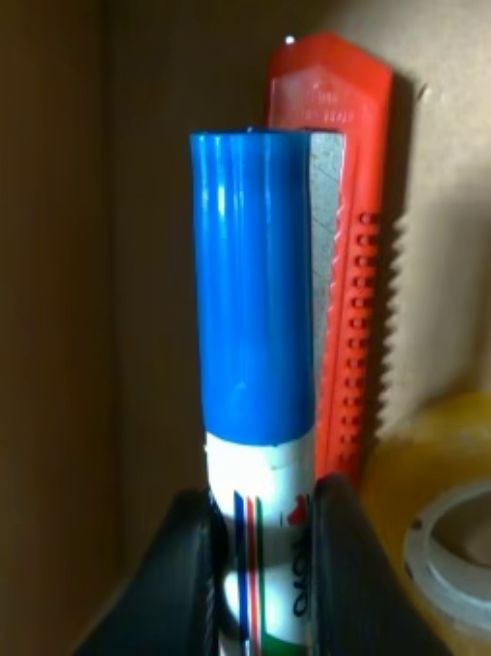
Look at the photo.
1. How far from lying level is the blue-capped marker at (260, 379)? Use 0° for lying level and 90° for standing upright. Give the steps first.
Ends: lower (273, 652); upper (249, 130)
Axis, upper to lower (right, down, forward): x=0.05, y=0.96, z=0.27
Up: x=-0.25, y=0.22, z=-0.94
Result: 3 degrees
